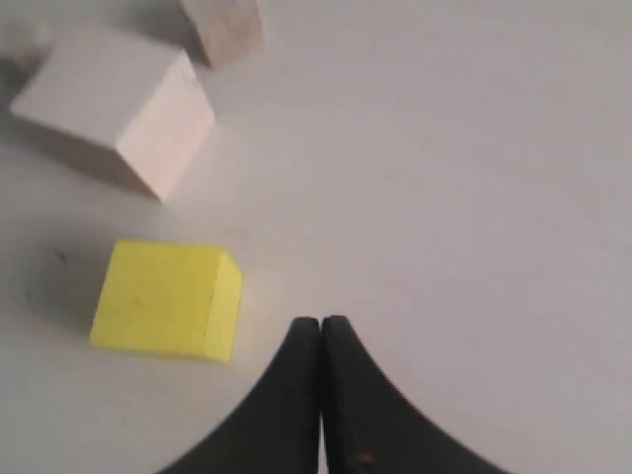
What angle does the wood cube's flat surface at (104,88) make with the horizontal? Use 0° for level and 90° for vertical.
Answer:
0°
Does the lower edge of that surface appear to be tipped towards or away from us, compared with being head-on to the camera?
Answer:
towards
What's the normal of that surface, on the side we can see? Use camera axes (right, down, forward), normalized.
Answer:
(-0.06, -0.40, -0.92)
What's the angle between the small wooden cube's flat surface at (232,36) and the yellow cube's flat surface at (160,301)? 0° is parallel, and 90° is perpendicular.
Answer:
86°
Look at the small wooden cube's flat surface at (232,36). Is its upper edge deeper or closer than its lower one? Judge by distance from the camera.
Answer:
closer
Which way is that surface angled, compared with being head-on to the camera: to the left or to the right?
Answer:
right
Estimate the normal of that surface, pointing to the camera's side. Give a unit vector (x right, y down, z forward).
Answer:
(0.46, 0.83, -0.32)
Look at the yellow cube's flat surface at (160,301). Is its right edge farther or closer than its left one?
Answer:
closer
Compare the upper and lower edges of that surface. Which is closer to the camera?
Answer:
lower
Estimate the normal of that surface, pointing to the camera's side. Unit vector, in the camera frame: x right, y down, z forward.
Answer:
(-0.08, -0.38, -0.92)
